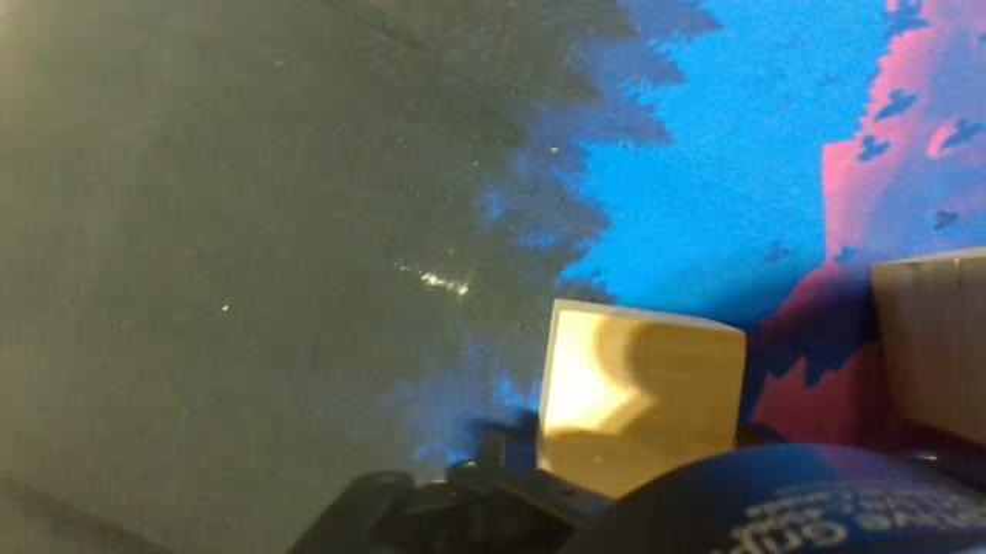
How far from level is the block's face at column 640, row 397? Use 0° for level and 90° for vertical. 1°
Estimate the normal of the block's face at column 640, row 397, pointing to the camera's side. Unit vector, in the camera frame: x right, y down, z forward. [-0.04, -0.01, -1.00]
